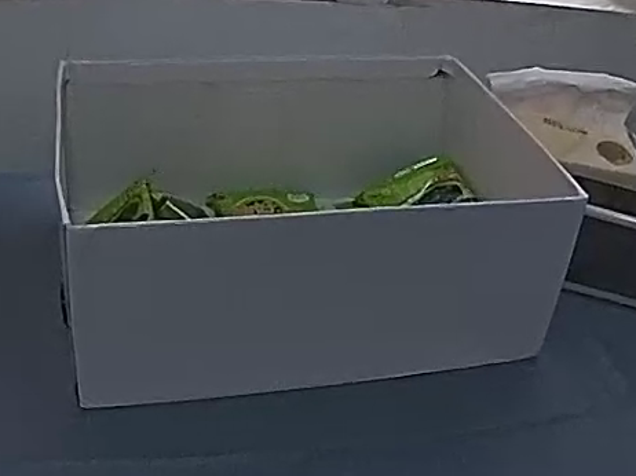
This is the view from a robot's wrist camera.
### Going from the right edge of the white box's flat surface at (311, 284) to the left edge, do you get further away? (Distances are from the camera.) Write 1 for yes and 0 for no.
0

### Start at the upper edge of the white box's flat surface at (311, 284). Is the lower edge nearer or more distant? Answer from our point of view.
More distant

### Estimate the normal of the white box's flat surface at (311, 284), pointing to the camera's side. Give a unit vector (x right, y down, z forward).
x=0.27, y=0.56, z=-0.78

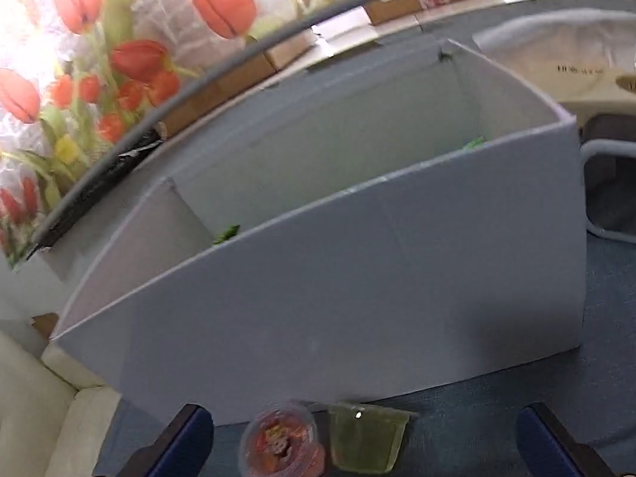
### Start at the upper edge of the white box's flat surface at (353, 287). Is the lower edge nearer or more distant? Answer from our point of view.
More distant

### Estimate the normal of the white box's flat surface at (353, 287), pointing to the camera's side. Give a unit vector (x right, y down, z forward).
x=-0.10, y=0.60, z=-0.79

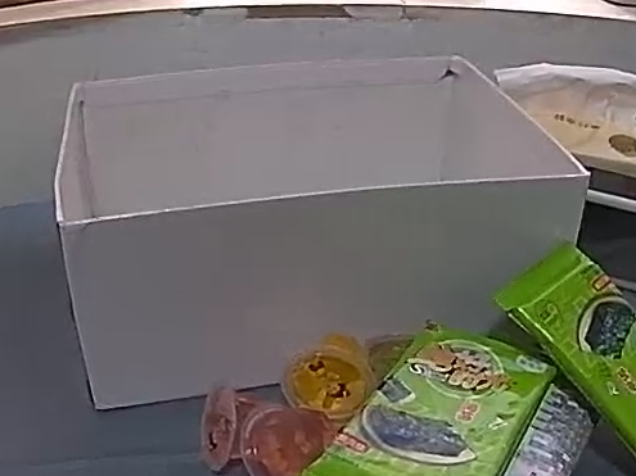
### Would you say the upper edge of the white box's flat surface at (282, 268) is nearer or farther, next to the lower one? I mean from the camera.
Nearer

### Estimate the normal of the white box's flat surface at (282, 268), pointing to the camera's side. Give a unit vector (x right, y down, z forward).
x=0.23, y=0.50, z=-0.83

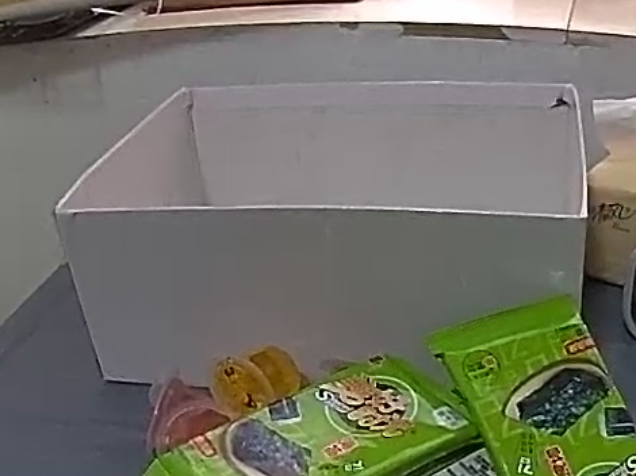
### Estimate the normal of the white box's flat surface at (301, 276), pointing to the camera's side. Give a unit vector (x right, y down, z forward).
x=-0.23, y=0.47, z=-0.85

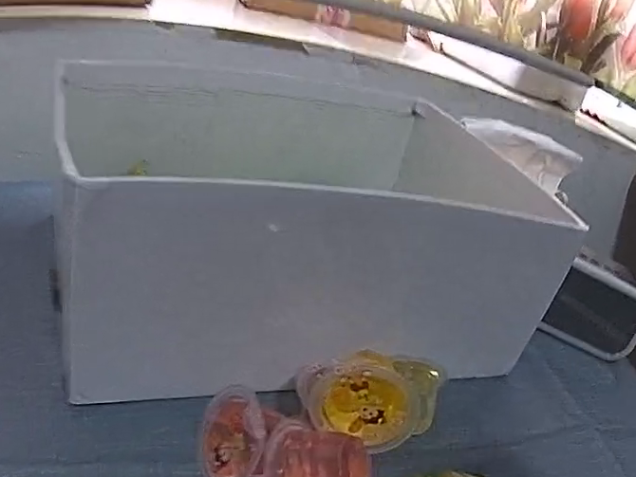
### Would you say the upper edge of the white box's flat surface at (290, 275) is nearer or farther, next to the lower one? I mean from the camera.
Nearer

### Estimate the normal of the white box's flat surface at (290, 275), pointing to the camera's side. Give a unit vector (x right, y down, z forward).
x=0.37, y=0.52, z=-0.77

